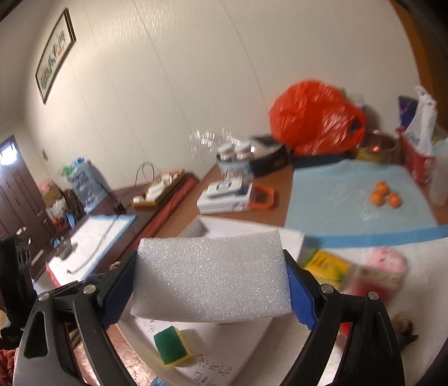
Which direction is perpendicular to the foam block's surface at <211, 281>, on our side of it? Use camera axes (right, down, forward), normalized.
(-0.02, -0.58, -0.82)
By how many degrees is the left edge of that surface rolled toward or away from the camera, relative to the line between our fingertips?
5 degrees away
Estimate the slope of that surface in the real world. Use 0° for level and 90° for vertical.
28 degrees
